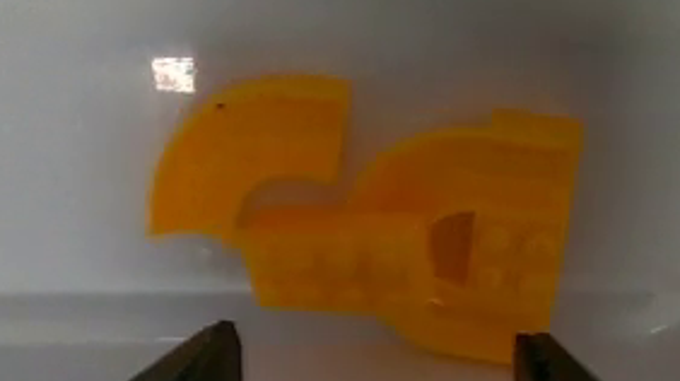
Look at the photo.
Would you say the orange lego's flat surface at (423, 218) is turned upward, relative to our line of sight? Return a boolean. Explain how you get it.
Normal (right, down, forward): x=-0.05, y=0.25, z=-0.97
Result: false
